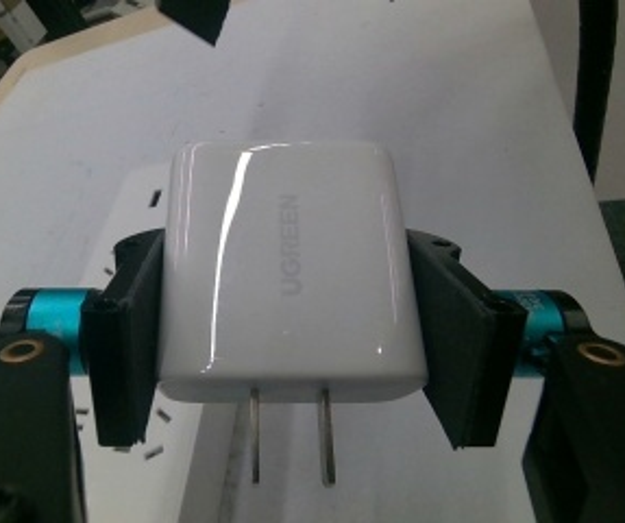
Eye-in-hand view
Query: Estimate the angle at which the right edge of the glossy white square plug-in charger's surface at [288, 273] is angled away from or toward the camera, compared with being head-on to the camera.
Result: Away from the camera by 2°.
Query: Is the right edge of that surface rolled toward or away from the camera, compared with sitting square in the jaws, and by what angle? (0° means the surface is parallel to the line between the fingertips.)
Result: Toward the camera by 4°.
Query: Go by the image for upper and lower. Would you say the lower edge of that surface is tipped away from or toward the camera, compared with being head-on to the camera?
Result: Toward the camera.
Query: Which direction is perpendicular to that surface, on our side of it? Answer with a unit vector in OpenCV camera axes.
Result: [0.08, -0.37, -0.92]
